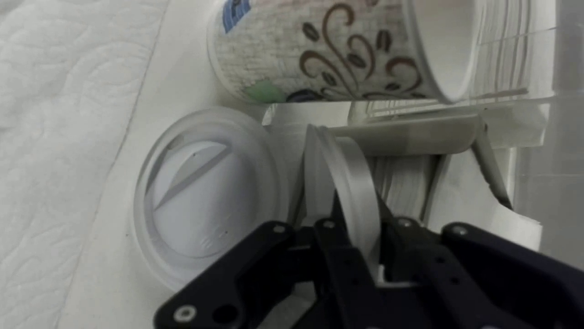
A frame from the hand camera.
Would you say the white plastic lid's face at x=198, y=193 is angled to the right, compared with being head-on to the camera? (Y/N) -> Y
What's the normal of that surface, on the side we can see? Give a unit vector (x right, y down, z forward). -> x=0.76, y=0.00, z=-0.65
